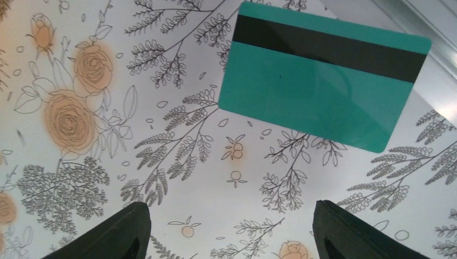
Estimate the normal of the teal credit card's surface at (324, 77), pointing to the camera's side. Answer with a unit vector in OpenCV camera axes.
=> [-0.22, 0.20, -0.95]
